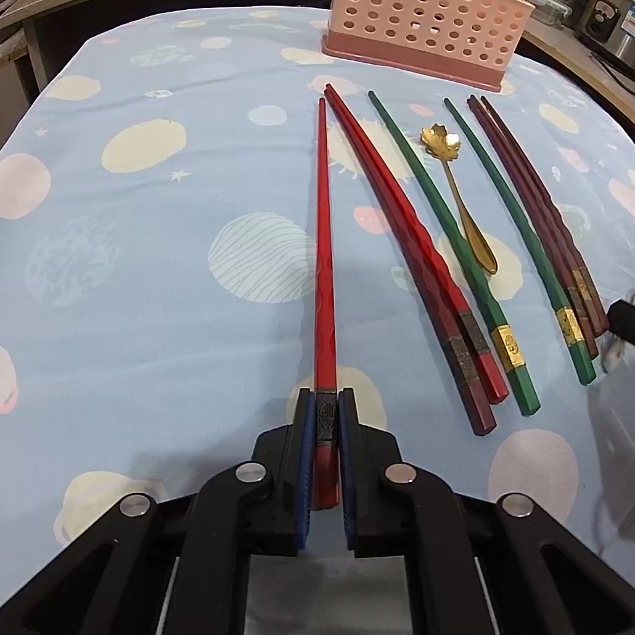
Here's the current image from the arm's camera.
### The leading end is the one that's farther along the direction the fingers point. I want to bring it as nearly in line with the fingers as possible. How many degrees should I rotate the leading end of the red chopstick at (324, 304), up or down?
turn it down by 41°

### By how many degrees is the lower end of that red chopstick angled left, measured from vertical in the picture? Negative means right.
-1

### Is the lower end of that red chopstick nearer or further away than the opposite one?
nearer

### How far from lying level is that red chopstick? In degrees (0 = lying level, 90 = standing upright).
1°

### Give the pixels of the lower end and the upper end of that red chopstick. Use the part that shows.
(327, 508) and (321, 98)

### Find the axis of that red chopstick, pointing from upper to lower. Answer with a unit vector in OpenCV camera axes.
[0.00, 0.86, -0.51]

